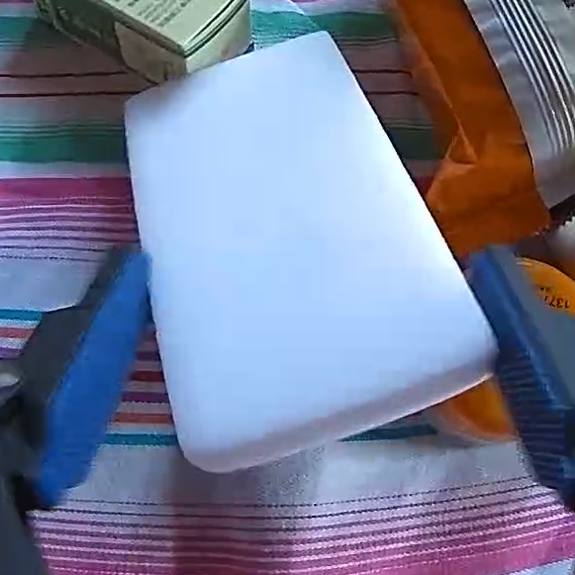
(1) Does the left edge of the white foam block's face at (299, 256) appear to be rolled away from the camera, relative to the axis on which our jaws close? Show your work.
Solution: Normal (right, down, forward): [-0.20, -0.45, -0.87]
Line between the fingertips: [1.00, 0.01, -0.03]
Result: Yes
